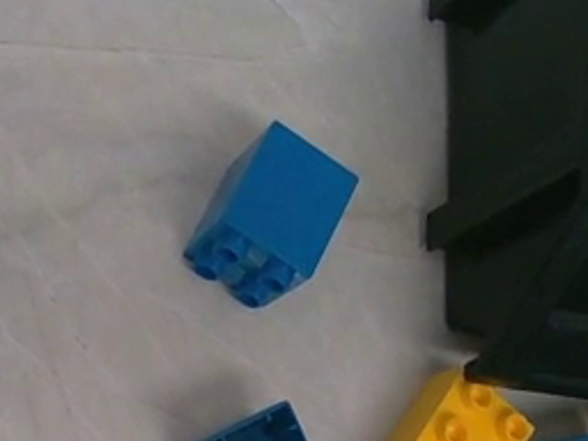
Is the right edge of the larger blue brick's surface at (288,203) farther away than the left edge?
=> Yes.
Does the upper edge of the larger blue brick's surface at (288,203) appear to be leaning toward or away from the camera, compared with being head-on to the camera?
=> Away.
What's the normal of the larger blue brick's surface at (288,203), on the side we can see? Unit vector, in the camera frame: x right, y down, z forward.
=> [0.43, -0.35, -0.83]
